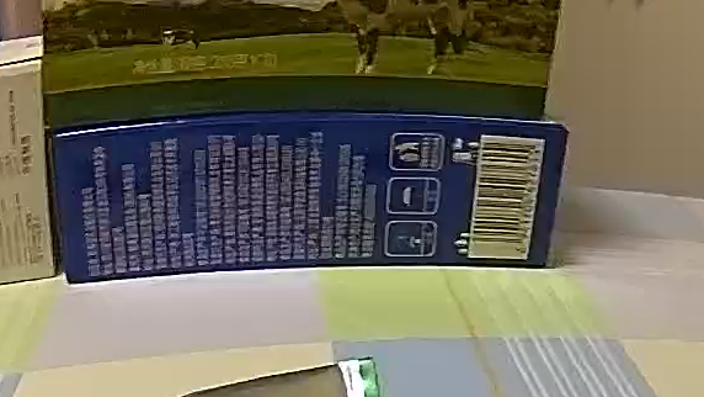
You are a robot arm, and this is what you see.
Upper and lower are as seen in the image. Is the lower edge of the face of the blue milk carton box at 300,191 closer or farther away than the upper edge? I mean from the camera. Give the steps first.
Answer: Normal (right, down, forward): [0.11, 0.27, -0.96]
Result: Farther away
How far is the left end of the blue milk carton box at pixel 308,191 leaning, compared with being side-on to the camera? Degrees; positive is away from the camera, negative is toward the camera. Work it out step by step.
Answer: Ends: left 53,218; right 564,191
Axis, right to left (right, down, forward): [-0.99, 0.03, -0.11]
Result: -4
